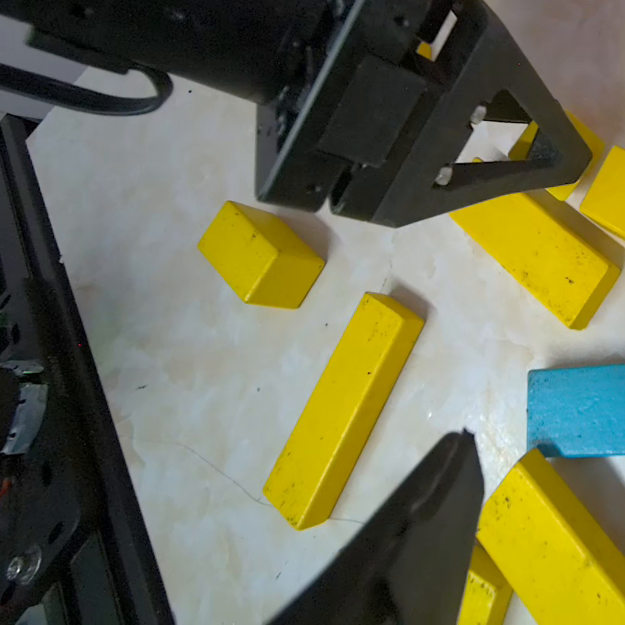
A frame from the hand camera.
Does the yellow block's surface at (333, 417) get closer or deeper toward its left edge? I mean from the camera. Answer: Deeper
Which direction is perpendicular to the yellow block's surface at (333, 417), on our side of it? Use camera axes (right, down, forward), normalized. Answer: (-0.75, -0.15, -0.64)
